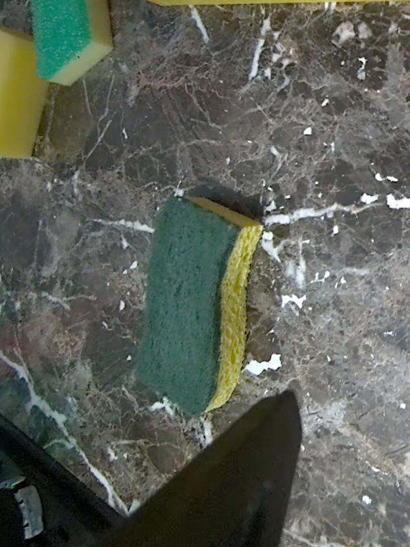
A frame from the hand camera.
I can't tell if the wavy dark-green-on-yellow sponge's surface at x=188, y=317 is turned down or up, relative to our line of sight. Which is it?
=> Down.
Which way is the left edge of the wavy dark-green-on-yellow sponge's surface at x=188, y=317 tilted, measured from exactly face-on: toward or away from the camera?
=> Away.
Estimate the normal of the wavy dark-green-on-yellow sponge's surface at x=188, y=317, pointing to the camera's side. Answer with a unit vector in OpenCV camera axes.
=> [-0.81, 0.09, -0.59]
